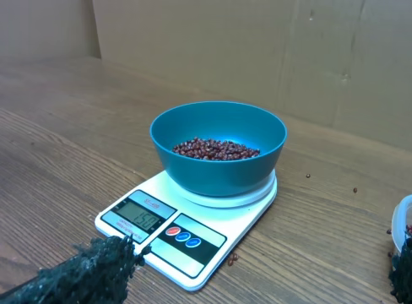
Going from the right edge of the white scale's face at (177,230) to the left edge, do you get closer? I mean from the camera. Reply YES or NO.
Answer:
NO
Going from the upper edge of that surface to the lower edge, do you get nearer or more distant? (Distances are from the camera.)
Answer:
Nearer.
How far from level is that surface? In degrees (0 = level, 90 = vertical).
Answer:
6°.
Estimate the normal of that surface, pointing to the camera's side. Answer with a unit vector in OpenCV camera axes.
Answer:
x=-0.08, y=-0.81, z=-0.58
